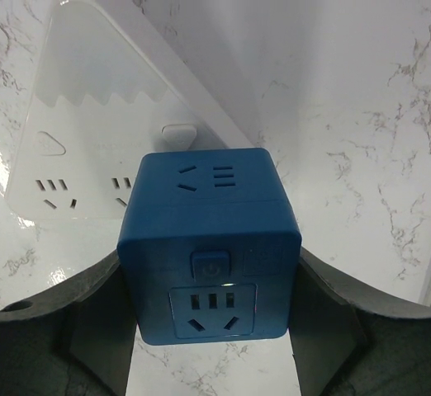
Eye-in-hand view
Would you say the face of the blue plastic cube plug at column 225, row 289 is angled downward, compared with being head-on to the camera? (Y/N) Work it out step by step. Normal (right, down, forward): x=0.04, y=0.51, z=-0.86
Result: Y
